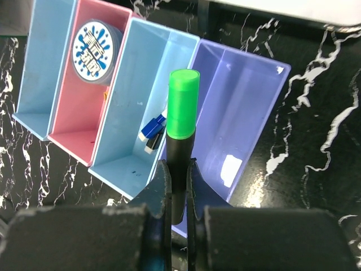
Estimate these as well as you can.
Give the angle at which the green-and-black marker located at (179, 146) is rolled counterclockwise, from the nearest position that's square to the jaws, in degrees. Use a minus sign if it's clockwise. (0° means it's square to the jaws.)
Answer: -2
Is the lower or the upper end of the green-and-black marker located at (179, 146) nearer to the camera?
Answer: Upper.
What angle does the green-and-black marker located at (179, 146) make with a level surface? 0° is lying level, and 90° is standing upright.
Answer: 21°.
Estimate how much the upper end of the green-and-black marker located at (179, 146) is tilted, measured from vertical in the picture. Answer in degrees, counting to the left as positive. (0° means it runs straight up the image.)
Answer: -1
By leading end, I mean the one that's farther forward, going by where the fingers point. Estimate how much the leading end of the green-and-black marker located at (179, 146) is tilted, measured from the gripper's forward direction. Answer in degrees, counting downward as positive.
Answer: -71
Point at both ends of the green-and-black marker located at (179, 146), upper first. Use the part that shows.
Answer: (181, 69) and (177, 224)
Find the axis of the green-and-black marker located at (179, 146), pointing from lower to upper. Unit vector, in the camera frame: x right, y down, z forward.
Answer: [0.02, -0.86, -0.51]
